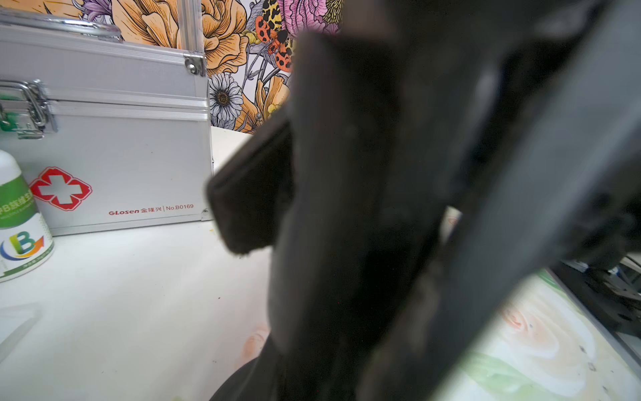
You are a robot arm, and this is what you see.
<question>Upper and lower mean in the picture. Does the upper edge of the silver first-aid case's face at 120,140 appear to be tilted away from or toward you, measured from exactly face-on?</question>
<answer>Toward me</answer>
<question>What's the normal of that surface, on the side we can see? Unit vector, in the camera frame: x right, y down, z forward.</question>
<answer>x=0.40, y=0.49, z=-0.78</answer>
